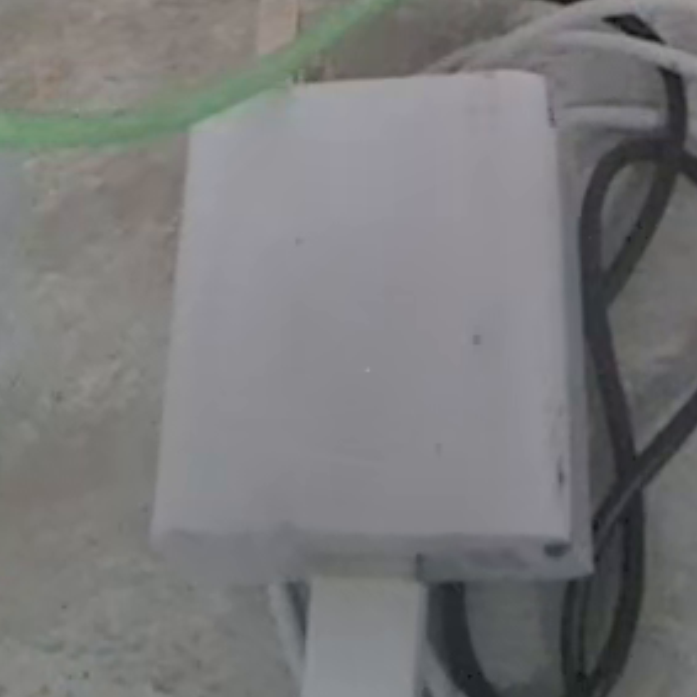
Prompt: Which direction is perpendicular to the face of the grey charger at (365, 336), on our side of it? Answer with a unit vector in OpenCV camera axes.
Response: x=-0.20, y=-0.23, z=-0.95

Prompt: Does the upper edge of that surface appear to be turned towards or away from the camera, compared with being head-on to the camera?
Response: Away

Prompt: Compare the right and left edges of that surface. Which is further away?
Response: Left

